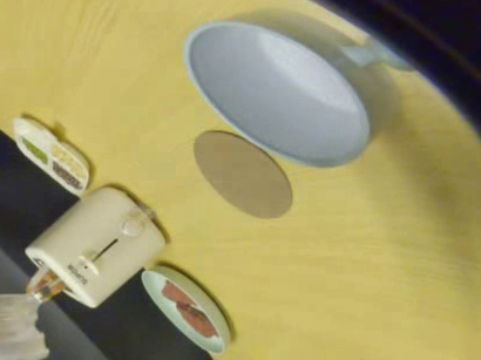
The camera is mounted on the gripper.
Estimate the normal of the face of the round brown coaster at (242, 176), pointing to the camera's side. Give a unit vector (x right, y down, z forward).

[-0.60, 0.56, -0.58]

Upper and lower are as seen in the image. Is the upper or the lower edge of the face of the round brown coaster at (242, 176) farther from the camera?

Lower.

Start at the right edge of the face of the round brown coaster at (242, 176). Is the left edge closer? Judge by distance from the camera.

No.

